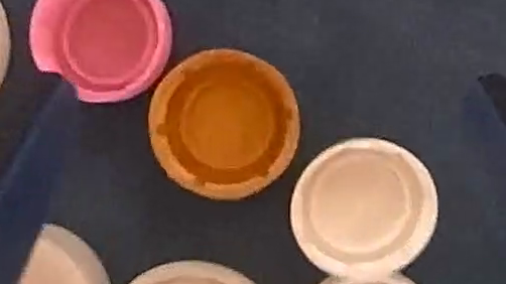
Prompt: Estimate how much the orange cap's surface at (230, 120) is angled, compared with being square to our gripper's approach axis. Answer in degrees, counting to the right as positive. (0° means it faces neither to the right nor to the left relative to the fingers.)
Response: -7

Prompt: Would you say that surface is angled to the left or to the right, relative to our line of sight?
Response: Left.

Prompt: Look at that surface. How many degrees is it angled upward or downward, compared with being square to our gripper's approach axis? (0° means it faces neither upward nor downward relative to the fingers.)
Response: 22° up.

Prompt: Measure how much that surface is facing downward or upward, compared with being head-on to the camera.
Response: 10° down.

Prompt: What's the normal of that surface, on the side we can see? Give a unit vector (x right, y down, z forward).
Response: x=-0.13, y=0.21, z=-0.97

